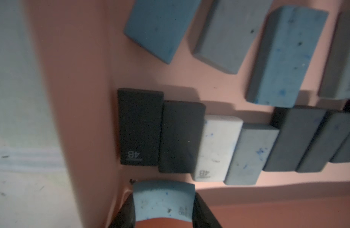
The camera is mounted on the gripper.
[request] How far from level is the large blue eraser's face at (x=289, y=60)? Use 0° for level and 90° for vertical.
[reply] 3 degrees
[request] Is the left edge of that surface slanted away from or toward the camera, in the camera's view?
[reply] toward the camera
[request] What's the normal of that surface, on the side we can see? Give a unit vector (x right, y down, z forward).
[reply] (0.15, 0.27, -0.95)
